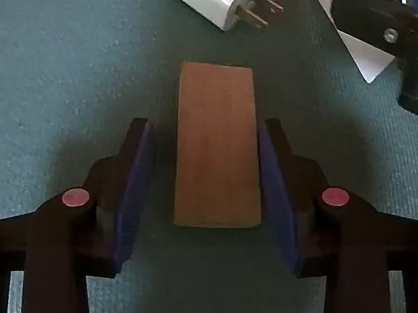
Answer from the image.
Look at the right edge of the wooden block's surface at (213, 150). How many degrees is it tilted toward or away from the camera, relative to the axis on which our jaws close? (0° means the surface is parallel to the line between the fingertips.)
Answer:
6° away.
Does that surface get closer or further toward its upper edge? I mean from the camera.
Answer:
Further.
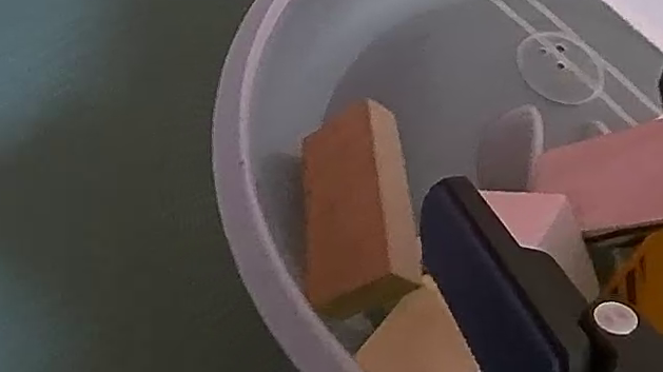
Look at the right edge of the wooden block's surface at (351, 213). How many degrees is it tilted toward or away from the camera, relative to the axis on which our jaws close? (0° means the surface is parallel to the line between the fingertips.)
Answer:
50° toward.
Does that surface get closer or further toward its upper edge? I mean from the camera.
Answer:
Further.
